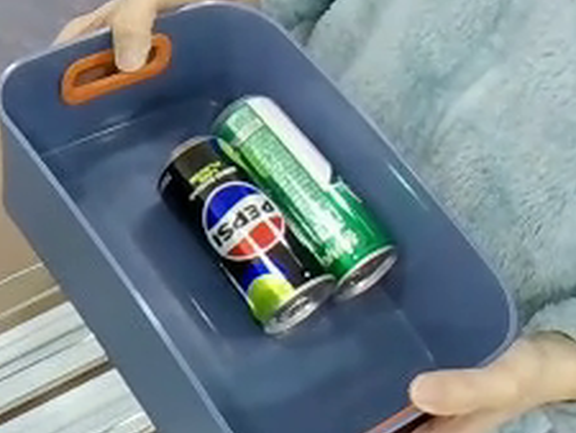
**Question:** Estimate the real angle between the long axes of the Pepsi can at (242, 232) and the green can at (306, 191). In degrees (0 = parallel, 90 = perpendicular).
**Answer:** 3 degrees

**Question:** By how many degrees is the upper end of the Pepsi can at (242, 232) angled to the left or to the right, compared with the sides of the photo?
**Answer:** 36 degrees left

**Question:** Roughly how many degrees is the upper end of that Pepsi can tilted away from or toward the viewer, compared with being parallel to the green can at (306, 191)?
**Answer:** 2 degrees away

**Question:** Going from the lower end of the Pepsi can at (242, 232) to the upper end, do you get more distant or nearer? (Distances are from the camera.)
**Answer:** More distant

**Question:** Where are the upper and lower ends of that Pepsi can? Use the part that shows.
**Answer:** (178, 147) and (304, 319)

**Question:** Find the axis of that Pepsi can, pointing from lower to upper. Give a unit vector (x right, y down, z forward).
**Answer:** [-0.56, -0.75, 0.35]

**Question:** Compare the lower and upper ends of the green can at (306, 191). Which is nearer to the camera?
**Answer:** Lower

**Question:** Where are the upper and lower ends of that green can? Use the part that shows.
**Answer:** (230, 104) and (378, 280)

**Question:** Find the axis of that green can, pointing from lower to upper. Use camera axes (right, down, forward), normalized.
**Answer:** [-0.60, -0.74, 0.31]

